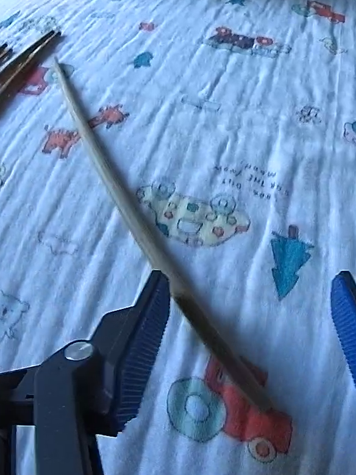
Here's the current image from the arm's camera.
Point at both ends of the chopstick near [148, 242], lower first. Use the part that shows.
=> [267, 411] and [51, 61]
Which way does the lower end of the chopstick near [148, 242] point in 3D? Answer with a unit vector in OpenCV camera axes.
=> [0.50, 0.74, -0.45]
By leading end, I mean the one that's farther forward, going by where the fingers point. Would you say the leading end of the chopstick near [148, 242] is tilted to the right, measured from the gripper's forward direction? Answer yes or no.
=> no
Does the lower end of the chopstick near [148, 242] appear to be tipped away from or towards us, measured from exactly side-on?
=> towards us
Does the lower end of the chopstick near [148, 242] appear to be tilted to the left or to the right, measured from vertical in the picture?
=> to the right
